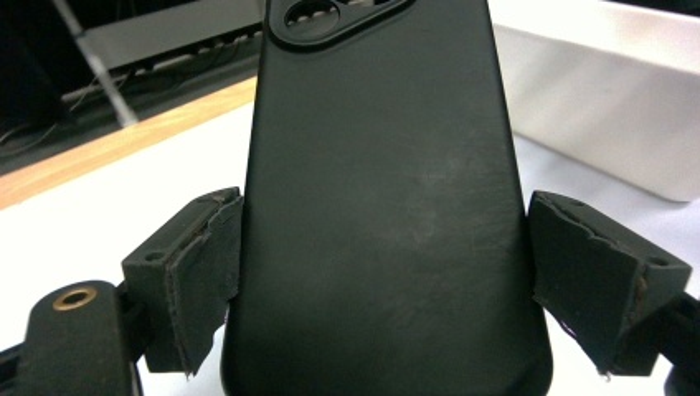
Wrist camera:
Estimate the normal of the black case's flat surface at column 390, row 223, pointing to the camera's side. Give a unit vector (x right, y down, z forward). (0.00, -0.30, -0.95)
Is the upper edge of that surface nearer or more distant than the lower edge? More distant.
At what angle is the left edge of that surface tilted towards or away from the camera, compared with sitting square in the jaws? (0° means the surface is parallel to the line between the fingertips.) 0 deg.
